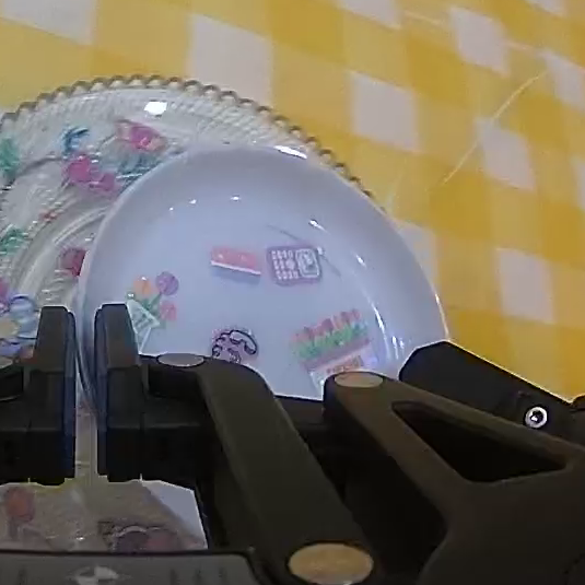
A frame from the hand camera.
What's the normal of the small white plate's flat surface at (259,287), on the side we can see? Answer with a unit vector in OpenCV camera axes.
(0.49, -0.24, -0.84)
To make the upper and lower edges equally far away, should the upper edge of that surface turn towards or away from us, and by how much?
Turn it towards us by 16 degrees
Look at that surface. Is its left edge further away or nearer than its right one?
Nearer
